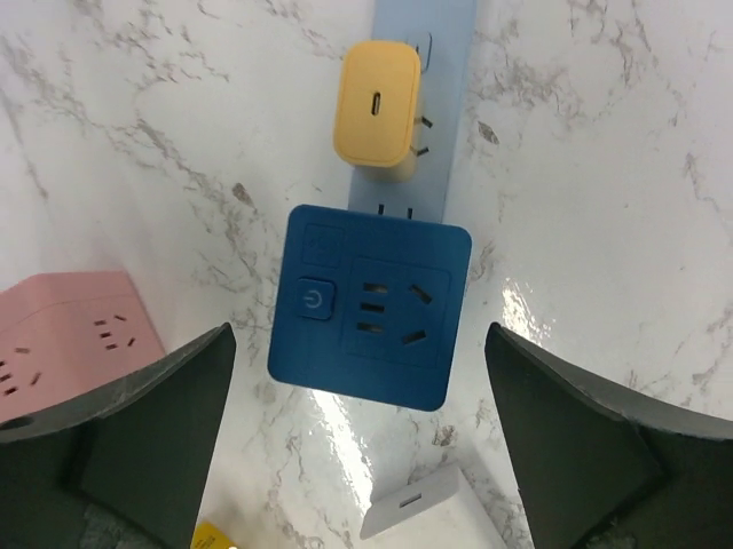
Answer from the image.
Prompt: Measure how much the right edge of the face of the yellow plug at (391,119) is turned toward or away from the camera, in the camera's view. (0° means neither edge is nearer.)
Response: toward by 7 degrees

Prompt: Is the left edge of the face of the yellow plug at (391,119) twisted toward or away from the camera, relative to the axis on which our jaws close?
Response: away

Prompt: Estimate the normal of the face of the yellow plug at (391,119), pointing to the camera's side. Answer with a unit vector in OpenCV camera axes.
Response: (-0.17, 0.07, -0.98)

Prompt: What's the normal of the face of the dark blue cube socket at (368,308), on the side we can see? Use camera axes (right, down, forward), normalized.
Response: (-0.14, 0.03, -0.99)

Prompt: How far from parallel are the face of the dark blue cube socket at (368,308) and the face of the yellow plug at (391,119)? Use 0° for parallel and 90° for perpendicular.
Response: 3 degrees

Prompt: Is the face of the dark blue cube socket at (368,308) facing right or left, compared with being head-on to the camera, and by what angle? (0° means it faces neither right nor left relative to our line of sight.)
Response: left by 8 degrees

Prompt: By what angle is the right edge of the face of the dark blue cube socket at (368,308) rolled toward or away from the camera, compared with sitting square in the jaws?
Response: toward by 8 degrees

